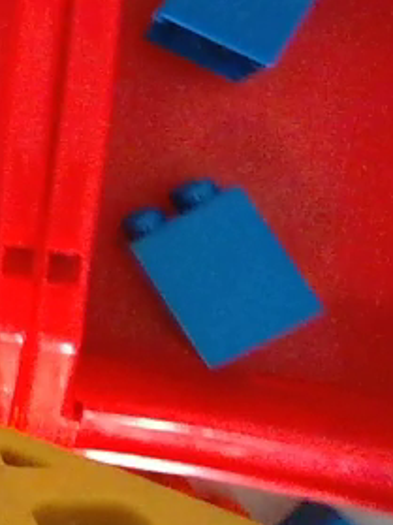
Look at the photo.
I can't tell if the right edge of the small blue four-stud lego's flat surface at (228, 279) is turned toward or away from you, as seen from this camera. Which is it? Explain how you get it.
Normal (right, down, forward): x=0.20, y=0.07, z=-0.98
Result: Away

